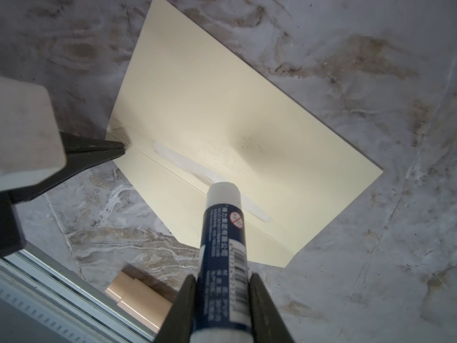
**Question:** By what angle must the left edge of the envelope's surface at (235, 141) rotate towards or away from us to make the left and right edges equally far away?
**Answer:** Turn it 3° towards us.

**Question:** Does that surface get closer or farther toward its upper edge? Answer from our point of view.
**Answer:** Closer.

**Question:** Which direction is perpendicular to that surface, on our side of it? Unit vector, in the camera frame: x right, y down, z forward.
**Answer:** [-0.08, 0.39, -0.92]

